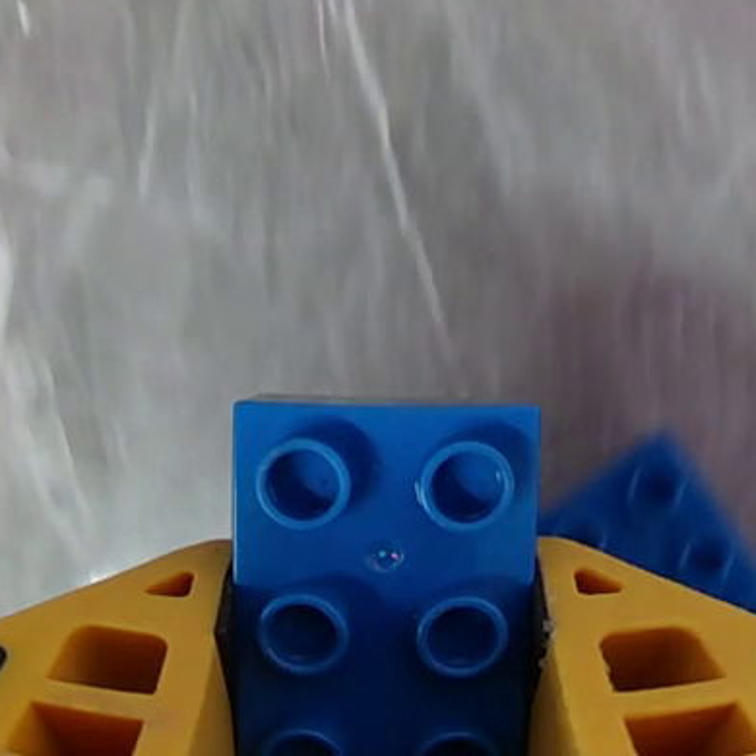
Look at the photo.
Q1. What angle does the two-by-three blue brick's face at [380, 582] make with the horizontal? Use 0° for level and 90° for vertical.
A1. 10°

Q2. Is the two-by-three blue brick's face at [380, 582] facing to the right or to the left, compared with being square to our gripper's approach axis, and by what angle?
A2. 1° to the left

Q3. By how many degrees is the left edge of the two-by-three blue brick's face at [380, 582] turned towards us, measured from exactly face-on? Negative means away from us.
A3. -1

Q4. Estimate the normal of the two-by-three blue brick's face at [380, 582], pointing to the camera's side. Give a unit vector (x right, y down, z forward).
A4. x=-0.02, y=-0.03, z=-1.00

